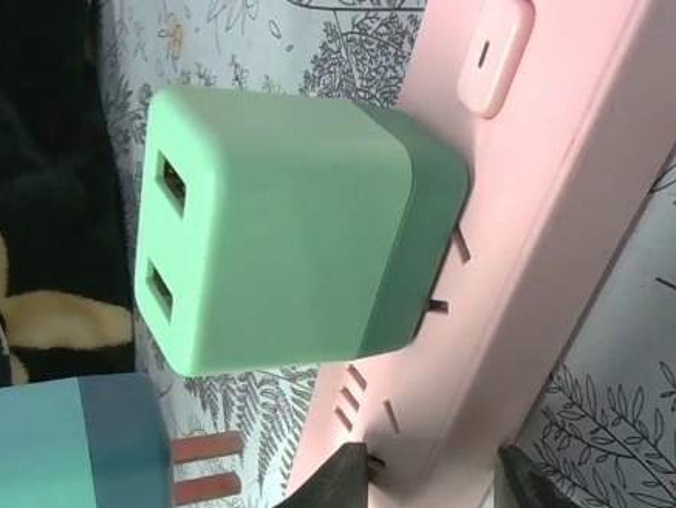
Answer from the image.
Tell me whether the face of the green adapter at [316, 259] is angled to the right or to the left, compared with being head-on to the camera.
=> Right.
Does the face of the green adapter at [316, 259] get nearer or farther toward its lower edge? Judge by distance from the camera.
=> Farther.
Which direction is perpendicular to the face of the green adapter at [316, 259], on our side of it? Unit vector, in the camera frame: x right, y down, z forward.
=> x=0.46, y=0.50, z=-0.74
